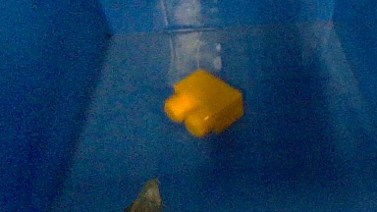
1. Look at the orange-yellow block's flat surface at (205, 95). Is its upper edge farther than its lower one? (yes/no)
yes
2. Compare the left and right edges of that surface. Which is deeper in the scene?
the left edge
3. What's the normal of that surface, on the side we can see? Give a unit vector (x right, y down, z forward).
x=-0.20, y=-0.65, z=-0.73
